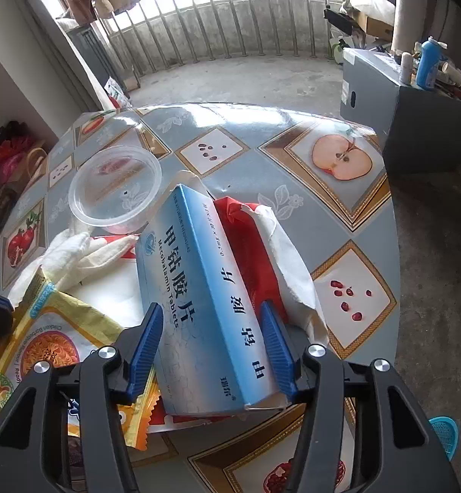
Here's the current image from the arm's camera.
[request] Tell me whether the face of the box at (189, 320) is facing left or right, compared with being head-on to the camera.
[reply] left
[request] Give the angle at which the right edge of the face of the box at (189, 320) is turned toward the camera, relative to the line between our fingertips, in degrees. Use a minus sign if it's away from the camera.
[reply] 46
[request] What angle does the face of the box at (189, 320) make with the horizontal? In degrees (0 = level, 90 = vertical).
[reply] 33°
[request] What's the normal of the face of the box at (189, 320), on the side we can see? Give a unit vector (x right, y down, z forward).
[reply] (-0.66, -0.20, -0.72)
